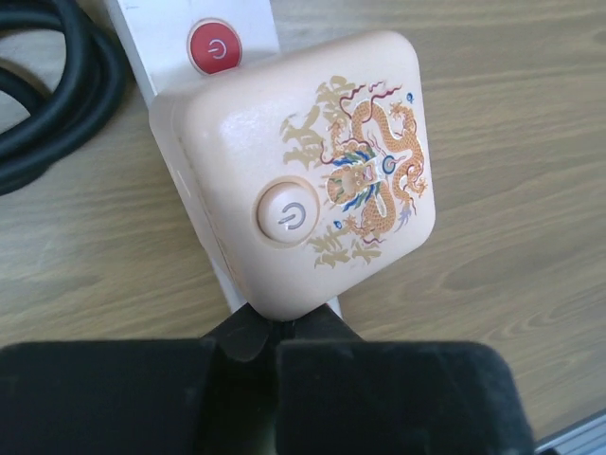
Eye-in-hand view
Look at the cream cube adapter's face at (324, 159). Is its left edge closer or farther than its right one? closer
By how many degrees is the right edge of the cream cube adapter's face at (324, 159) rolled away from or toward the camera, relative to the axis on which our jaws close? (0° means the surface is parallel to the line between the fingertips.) away from the camera by 29 deg
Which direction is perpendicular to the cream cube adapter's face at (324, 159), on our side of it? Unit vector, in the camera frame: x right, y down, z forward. [0.47, 0.17, -0.87]
